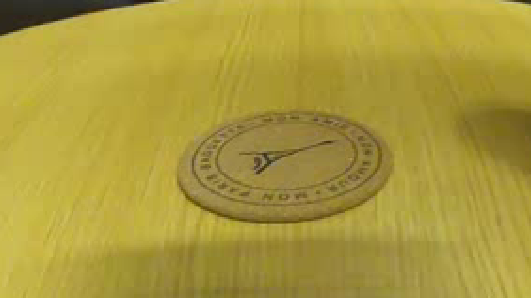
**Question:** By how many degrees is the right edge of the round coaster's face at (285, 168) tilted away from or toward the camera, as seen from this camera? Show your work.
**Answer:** Normal (right, down, forward): x=-0.06, y=-0.84, z=-0.55
Result: 3 degrees toward

